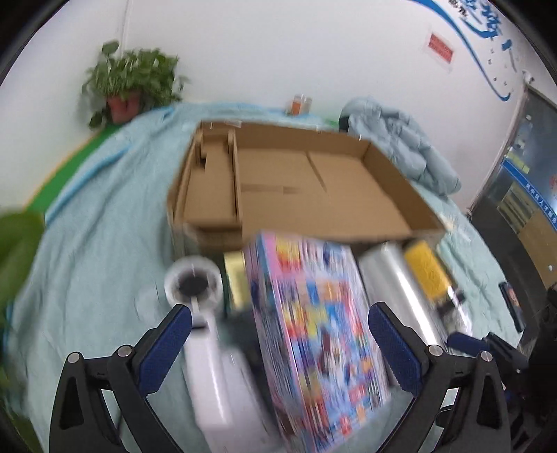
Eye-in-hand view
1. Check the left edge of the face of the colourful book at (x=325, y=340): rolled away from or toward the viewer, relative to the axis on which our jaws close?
toward the viewer
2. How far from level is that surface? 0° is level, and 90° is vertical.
17°
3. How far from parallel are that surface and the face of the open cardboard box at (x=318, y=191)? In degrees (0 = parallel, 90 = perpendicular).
17°
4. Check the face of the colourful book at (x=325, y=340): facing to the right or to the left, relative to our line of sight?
to the right
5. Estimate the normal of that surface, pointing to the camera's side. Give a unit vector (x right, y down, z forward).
[0.41, -0.53, -0.74]
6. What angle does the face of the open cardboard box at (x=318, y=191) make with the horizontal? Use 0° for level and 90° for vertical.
0°
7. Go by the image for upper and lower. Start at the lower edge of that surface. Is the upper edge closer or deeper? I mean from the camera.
deeper
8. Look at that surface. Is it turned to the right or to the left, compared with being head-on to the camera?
to the right
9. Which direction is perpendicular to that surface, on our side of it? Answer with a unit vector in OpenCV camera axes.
[0.17, -0.68, -0.71]
